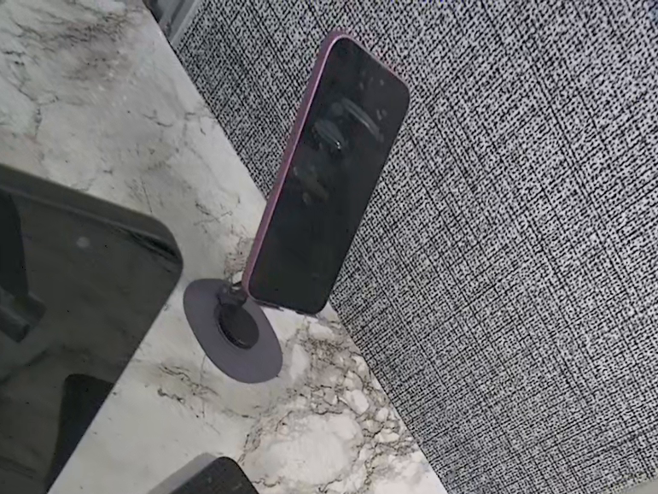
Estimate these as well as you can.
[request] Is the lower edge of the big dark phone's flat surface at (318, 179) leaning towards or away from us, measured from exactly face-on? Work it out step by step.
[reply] Normal (right, down, forward): x=0.52, y=0.39, z=-0.76
Result: away from us
